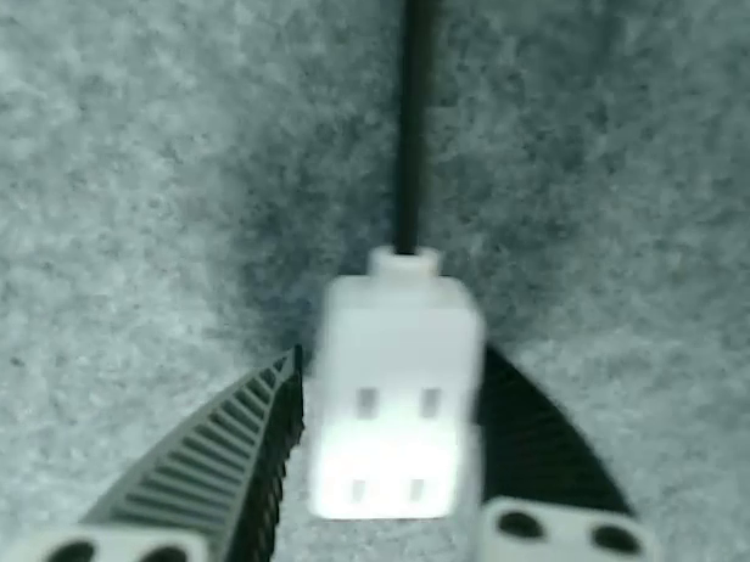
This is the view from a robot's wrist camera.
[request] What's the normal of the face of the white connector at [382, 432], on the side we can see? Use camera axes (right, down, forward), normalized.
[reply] (0.07, 0.37, -0.92)
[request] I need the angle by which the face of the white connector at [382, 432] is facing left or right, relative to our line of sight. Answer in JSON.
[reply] {"direction": "right", "degrees": 6}
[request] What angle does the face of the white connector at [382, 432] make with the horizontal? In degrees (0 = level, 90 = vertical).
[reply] 4°.
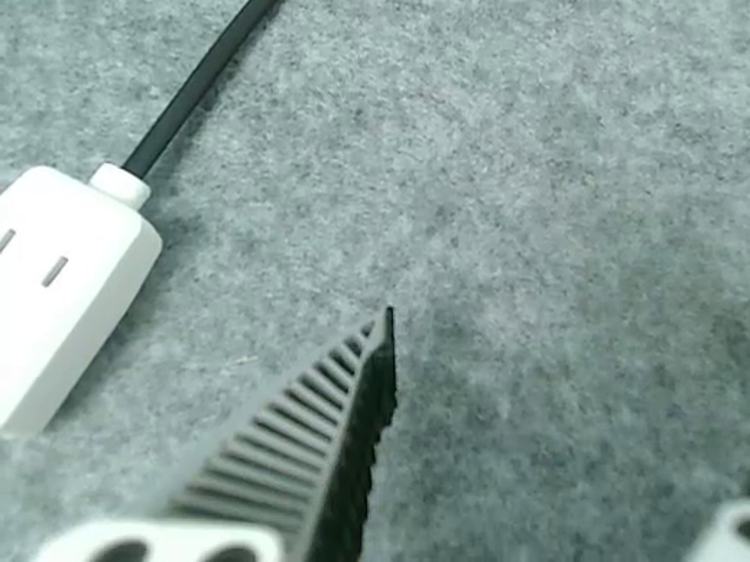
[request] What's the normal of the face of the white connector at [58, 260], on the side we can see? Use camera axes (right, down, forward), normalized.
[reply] (0.05, -0.25, -0.97)
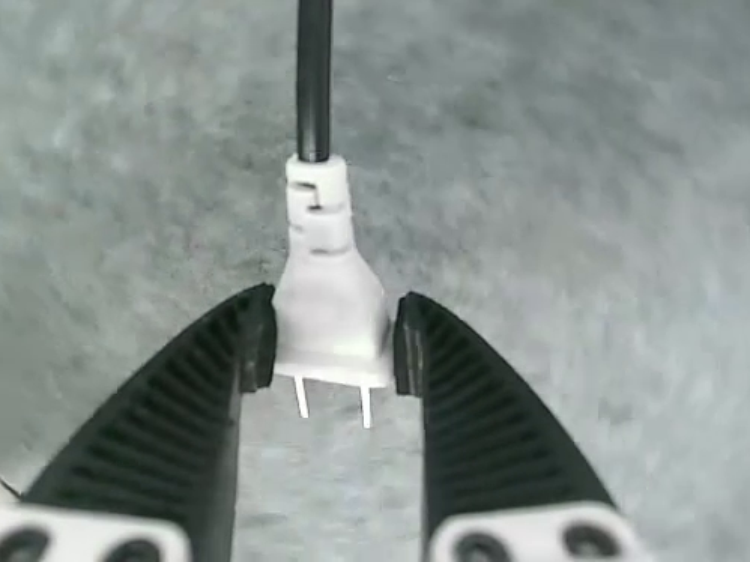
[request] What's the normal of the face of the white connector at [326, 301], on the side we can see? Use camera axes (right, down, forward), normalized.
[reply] (-0.09, 0.55, -0.83)
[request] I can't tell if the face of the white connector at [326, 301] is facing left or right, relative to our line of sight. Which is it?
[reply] Left.
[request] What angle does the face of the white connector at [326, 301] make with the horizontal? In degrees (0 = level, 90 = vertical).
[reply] 3°.
